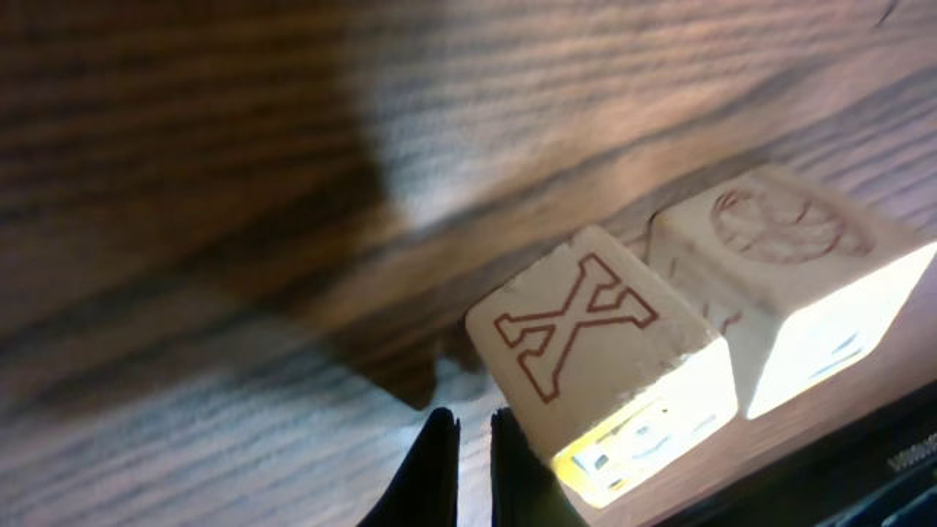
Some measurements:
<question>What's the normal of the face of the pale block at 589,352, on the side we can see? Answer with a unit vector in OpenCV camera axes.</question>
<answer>x=-0.39, y=-0.52, z=-0.76</answer>
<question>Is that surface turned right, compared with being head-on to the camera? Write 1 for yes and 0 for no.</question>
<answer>0</answer>
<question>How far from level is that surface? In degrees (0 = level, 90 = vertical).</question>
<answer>83 degrees</answer>
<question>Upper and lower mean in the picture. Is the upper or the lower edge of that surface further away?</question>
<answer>upper</answer>
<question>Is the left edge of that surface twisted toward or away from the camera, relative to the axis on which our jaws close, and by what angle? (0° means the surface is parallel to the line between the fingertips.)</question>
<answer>23 degrees away</answer>
